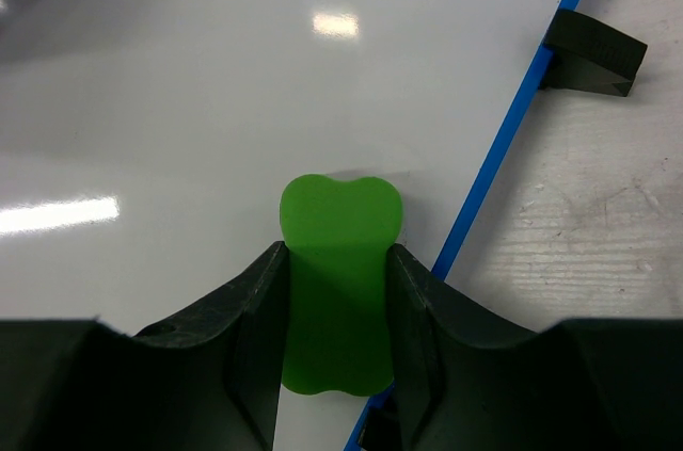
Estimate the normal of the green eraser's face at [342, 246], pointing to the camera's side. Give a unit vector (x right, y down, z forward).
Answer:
[0.05, -0.04, -1.00]
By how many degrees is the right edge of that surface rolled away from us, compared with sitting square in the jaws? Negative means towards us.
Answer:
2
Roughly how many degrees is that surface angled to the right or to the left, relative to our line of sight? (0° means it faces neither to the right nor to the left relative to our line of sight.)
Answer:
3° right.
